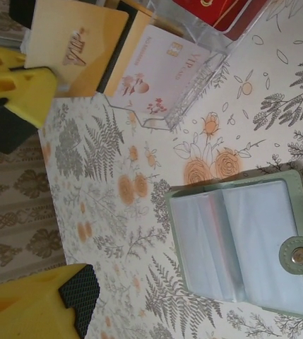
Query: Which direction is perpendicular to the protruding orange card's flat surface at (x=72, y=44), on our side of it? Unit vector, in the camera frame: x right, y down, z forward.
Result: x=0.46, y=0.78, z=-0.42
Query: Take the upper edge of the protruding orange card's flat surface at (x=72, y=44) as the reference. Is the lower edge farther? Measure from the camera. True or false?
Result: true
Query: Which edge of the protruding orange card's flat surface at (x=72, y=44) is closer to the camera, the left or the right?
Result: the left edge
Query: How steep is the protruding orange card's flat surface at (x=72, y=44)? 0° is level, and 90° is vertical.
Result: 86 degrees
